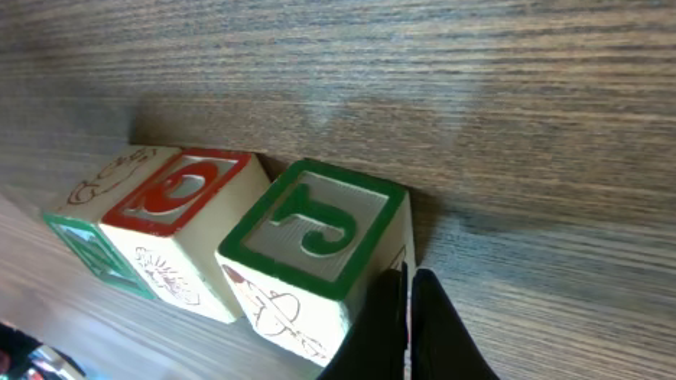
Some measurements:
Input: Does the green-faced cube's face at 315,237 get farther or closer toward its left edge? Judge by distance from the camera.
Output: farther
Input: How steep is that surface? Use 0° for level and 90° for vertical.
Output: 88°
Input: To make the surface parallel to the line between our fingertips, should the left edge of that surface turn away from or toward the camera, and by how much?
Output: turn it toward the camera by 5°
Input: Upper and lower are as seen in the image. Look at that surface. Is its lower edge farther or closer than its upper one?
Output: closer
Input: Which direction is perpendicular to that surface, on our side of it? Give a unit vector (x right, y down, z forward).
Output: (-0.18, -0.68, -0.71)
